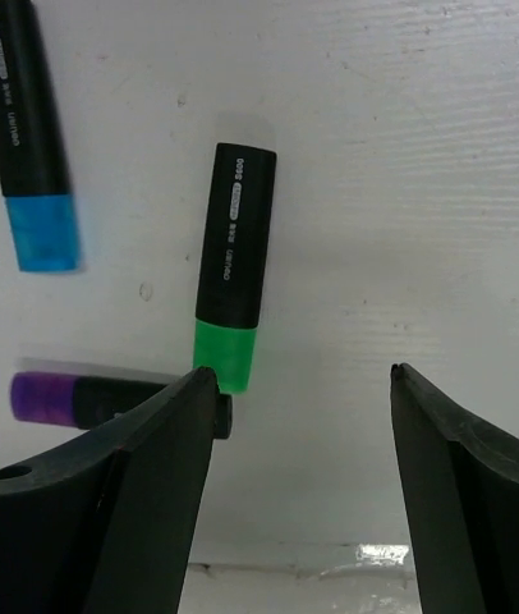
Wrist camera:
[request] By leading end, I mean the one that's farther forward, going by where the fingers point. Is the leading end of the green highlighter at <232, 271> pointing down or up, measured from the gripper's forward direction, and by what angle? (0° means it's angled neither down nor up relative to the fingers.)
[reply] 58° up
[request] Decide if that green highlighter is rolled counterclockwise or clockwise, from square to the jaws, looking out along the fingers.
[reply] Clockwise
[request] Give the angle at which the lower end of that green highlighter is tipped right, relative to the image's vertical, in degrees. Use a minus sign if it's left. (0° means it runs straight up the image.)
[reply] -6
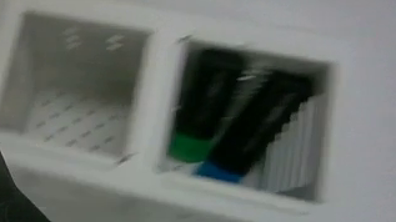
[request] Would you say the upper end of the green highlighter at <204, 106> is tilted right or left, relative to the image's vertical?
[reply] Right
